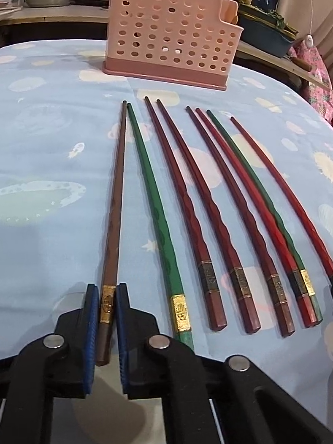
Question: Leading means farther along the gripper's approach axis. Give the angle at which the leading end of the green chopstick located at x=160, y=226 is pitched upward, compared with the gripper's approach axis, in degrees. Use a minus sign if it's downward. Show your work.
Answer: Ends: upper x=128, y=104; lower x=185, y=350
Axis, lower to upper (right, down, forward): x=-0.20, y=-0.80, z=0.57
Fingers: x=-0.23, y=-0.26, z=0.94
Result: 38

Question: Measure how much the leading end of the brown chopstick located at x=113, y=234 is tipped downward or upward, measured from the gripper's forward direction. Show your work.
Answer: Ends: upper x=124, y=101; lower x=101, y=366
Axis, lower to upper (right, down, forward): x=-0.05, y=-0.79, z=0.61
Fingers: x=-0.23, y=-0.26, z=0.94
Result: 37 deg upward

